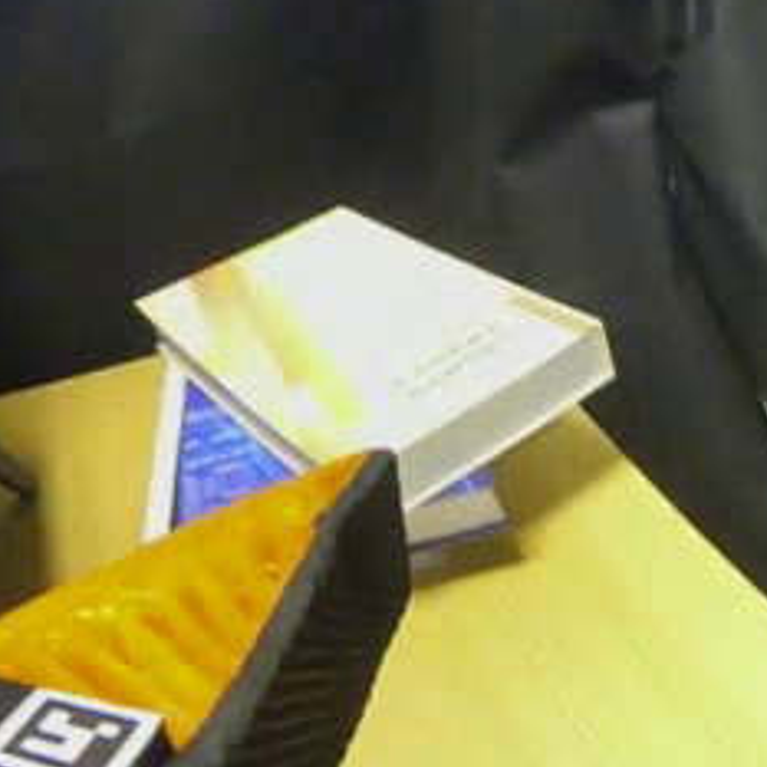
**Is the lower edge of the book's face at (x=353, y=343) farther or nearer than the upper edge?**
nearer

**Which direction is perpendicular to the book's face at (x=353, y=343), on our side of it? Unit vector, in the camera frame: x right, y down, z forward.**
x=-0.28, y=-0.73, z=-0.63

